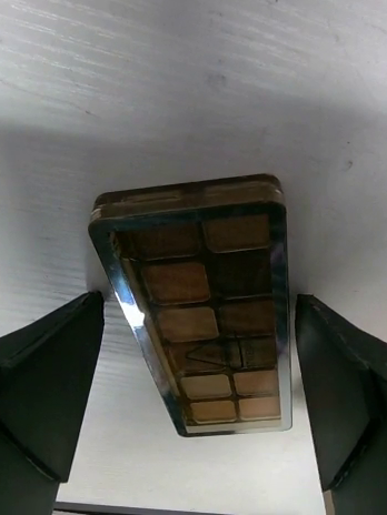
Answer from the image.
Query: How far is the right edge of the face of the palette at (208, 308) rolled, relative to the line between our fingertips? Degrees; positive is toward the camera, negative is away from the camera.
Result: 0
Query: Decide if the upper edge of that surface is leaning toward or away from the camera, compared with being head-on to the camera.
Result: toward
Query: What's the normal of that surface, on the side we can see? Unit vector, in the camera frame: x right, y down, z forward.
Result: [-0.04, 0.66, -0.75]
